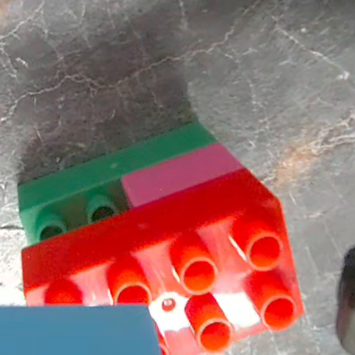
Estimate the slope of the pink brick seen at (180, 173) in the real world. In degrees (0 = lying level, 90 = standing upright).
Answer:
1 degree
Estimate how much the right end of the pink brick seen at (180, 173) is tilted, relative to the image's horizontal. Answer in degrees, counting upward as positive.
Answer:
21
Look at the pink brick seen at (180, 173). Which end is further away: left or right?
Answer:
Right
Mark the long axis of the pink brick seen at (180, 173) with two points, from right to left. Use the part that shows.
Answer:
(237, 152) and (125, 194)
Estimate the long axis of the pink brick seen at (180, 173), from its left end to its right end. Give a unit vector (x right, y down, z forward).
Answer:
(0.92, -0.34, 0.19)
